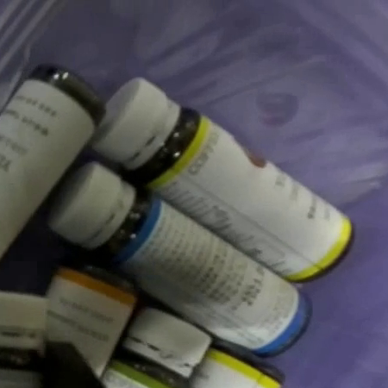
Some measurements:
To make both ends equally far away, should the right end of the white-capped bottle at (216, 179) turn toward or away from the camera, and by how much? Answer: Turn it toward the camera by 22 degrees
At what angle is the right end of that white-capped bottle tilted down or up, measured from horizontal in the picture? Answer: Down by 35 degrees
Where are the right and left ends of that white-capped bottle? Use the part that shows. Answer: (337, 263) and (106, 104)
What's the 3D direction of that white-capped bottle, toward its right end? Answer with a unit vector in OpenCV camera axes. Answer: [0.74, 0.57, 0.35]
